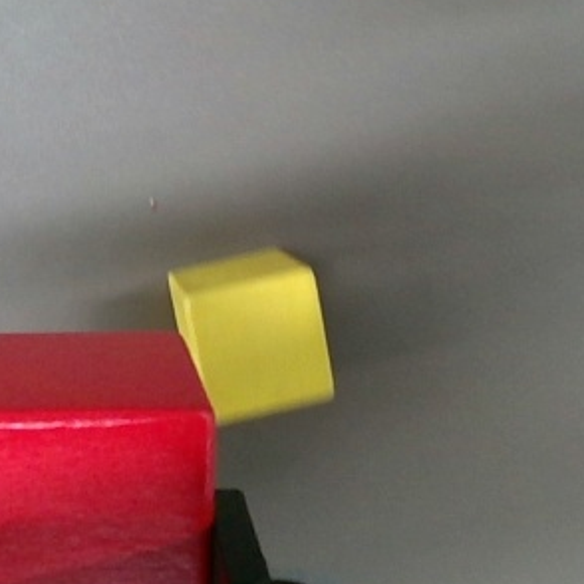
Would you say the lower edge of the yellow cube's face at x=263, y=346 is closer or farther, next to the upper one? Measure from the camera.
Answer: Farther
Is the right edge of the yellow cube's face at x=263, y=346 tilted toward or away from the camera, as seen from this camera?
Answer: Away
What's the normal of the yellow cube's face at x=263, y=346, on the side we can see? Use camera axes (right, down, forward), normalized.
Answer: [0.29, 0.20, -0.94]
